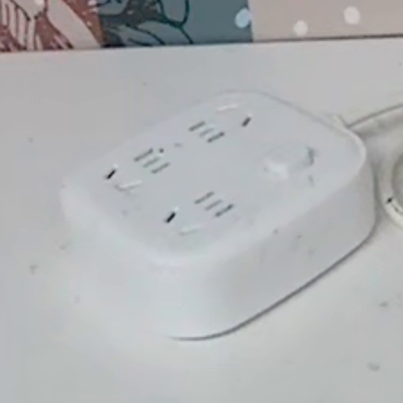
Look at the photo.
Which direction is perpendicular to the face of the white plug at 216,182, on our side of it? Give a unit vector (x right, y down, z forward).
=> [-0.21, -0.82, -0.53]
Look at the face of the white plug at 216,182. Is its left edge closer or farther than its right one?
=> Farther
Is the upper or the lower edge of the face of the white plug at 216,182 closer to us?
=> Lower
